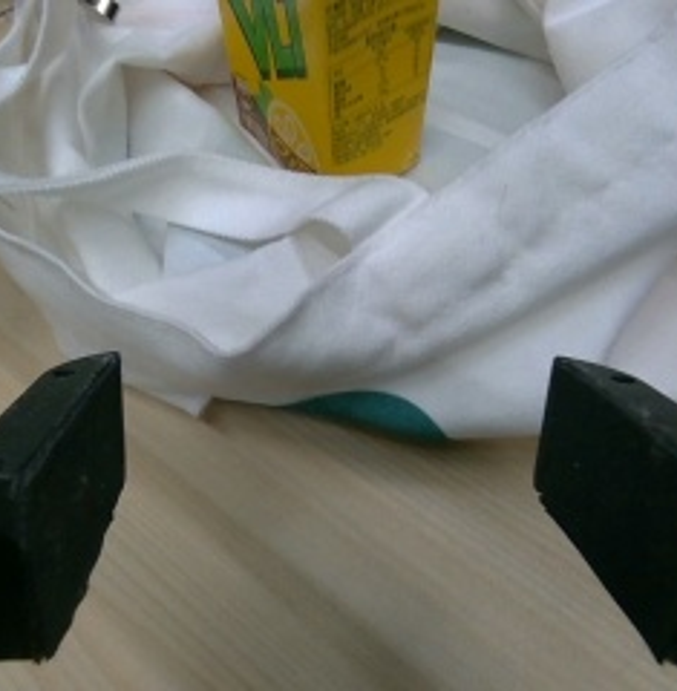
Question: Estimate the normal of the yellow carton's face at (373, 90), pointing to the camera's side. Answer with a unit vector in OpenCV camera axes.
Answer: (0.60, 0.66, -0.46)

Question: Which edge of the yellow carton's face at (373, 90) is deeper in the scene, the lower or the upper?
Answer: The lower edge

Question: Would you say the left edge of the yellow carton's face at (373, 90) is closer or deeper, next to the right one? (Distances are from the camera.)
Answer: Closer

